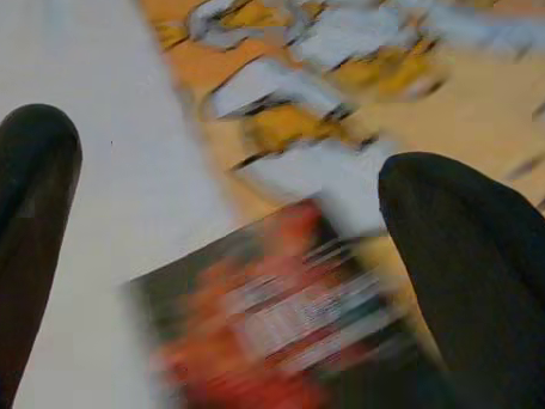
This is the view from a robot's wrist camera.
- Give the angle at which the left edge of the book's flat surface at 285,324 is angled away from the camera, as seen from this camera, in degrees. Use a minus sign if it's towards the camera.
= 0
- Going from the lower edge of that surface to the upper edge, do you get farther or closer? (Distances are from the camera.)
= Farther.
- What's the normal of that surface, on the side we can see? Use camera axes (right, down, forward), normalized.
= (-0.02, -0.61, -0.79)
